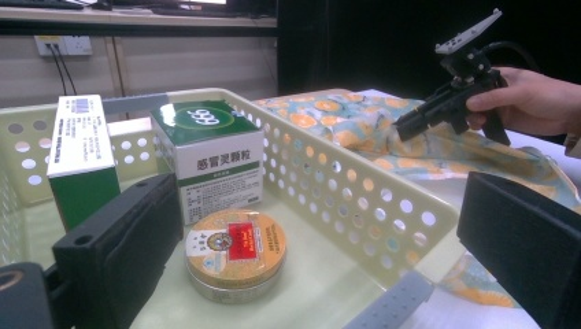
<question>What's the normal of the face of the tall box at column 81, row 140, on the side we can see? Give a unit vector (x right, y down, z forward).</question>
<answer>[0.09, -0.88, -0.47]</answer>
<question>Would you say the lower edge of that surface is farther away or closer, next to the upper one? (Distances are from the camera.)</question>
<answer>closer</answer>
